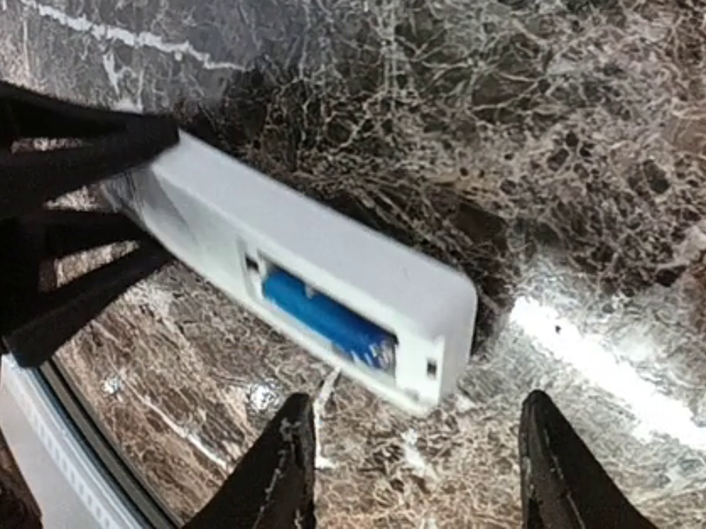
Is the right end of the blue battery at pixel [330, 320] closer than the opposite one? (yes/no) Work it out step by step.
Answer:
Ends: right [397, 360]; left [264, 278]
Axis, left to right (right, down, forward): (0.78, 0.43, -0.45)
Result: Yes.
